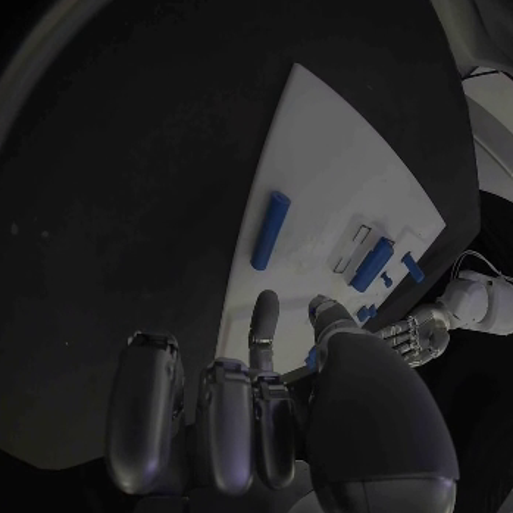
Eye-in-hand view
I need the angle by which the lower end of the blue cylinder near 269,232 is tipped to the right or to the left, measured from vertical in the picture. left by 20°
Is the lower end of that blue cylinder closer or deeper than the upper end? deeper
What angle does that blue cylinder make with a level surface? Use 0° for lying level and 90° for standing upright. 1°
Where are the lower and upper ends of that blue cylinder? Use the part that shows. 256,269 and 283,194
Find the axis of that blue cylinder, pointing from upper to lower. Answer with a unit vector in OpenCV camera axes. (-0.32, 0.79, 0.52)
